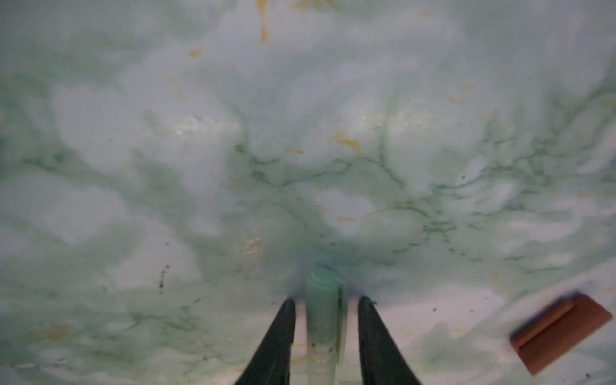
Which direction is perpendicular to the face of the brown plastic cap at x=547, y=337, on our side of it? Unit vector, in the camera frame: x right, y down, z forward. [-0.57, -0.14, -0.81]
